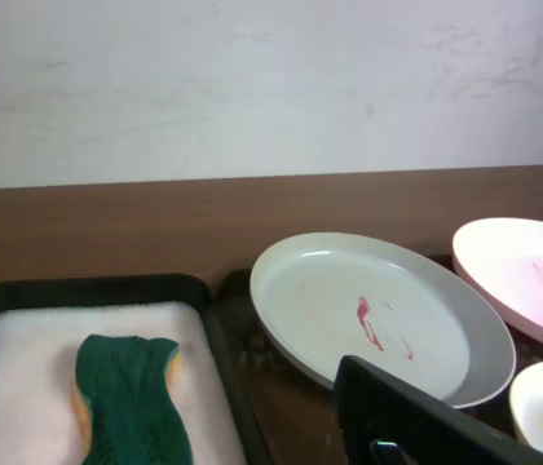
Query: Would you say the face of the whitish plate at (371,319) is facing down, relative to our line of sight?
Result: no
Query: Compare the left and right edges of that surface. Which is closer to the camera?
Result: left
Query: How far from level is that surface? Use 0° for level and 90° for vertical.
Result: 7 deg
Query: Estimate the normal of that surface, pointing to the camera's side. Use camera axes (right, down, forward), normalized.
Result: (0.19, -0.80, -0.56)
